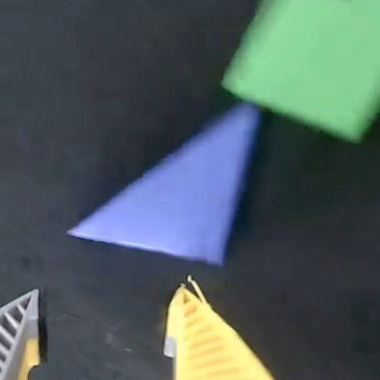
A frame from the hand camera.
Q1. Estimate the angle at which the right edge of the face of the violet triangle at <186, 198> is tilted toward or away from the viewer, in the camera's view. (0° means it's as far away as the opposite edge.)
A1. 6 degrees toward

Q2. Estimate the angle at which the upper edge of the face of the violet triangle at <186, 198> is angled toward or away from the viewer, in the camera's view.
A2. 6 degrees toward

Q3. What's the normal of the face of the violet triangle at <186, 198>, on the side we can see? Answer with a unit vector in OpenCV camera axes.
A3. [-0.10, 0.09, -0.99]

